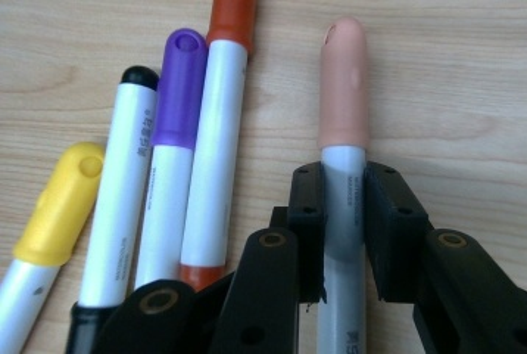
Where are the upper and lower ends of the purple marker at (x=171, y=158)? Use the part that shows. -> (x=186, y=28) and (x=158, y=288)
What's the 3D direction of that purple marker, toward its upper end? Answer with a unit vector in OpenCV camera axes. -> (0.07, -0.99, 0.10)
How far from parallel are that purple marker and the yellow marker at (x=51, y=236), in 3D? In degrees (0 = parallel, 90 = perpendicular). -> 17 degrees.
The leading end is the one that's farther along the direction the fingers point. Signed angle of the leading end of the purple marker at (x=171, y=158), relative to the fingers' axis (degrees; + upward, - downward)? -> 66
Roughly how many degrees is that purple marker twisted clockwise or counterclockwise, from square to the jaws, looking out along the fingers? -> 3 degrees CW.
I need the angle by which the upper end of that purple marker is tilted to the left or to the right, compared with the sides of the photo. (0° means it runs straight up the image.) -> 6 degrees right.
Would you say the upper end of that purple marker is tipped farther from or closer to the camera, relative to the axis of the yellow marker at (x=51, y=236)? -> Farther.
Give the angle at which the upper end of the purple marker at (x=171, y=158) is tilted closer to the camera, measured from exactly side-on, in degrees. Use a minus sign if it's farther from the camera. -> -9
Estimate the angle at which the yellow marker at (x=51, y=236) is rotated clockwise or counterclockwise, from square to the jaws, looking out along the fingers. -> 20 degrees CW.
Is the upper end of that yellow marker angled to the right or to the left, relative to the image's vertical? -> Right.
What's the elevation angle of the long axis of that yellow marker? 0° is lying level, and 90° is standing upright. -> 3 degrees.
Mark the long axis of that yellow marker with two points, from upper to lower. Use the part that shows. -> (x=87, y=141) and (x=5, y=352)
